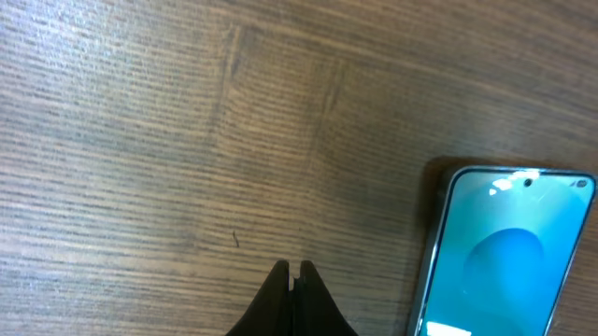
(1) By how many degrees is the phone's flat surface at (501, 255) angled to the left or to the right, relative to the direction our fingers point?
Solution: Right by 8°.
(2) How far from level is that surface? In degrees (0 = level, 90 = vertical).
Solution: 2°.
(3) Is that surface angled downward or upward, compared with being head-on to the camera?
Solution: Down.
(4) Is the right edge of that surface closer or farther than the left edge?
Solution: Farther.
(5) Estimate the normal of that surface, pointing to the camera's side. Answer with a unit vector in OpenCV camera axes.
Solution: [0.13, 0.25, -0.96]
